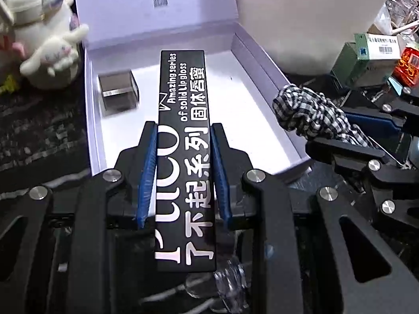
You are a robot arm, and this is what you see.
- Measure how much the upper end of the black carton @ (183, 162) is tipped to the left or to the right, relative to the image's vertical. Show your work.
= Ends: upper (182, 49); lower (184, 273)
Result: to the left by 1 deg
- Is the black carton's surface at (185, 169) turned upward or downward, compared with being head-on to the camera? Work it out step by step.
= Normal (right, down, forward): [0.09, -0.28, -0.96]
Result: upward
